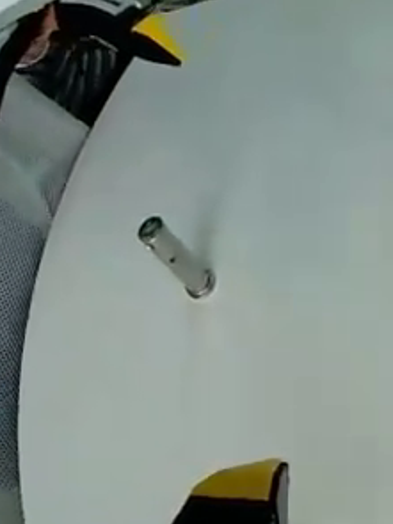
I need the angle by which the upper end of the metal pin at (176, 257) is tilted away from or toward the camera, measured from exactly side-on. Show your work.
Ends: upper (143, 222); lower (211, 291)
Axis, lower to upper (right, down, forward): [-0.41, -0.43, -0.80]
Result: 52° toward.
